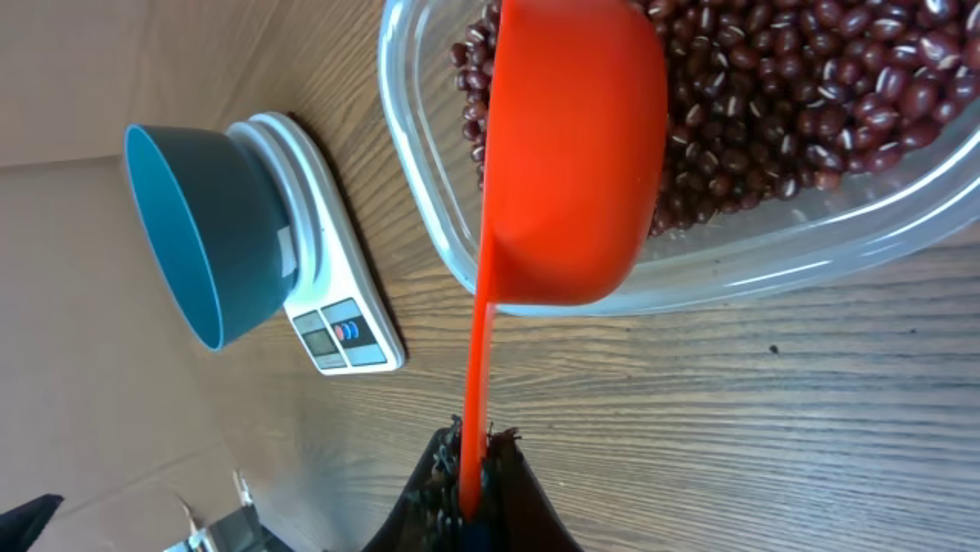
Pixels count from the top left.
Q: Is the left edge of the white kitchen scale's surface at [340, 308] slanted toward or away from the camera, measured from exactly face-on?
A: away
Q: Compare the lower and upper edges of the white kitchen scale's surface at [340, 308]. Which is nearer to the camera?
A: upper
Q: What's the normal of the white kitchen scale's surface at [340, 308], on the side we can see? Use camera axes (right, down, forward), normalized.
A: [-0.65, 0.40, -0.65]
